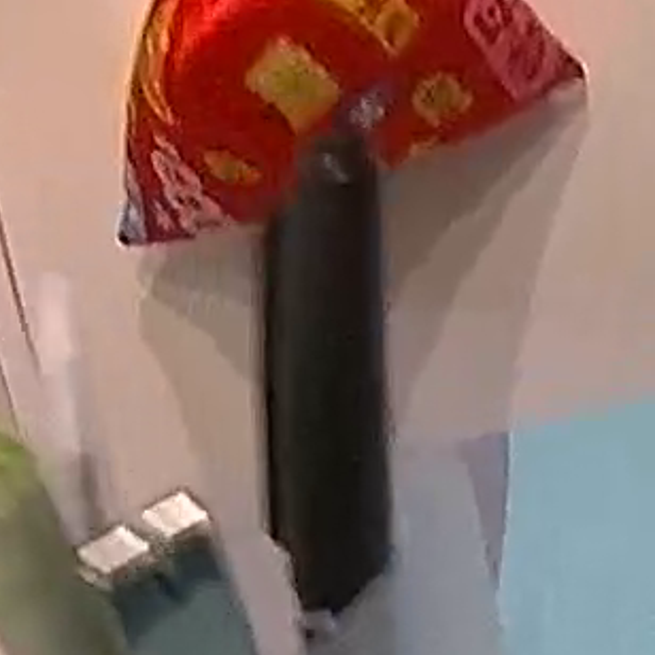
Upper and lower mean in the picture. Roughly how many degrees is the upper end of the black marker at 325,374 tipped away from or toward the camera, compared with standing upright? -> away by 9°
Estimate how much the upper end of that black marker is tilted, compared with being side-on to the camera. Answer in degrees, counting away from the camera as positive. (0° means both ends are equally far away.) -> -4
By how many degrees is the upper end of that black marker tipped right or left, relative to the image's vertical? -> 0°
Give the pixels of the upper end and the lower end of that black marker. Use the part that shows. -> 336,132 and 333,618
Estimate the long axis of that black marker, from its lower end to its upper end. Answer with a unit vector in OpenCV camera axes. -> (-0.07, -1.00, -0.02)
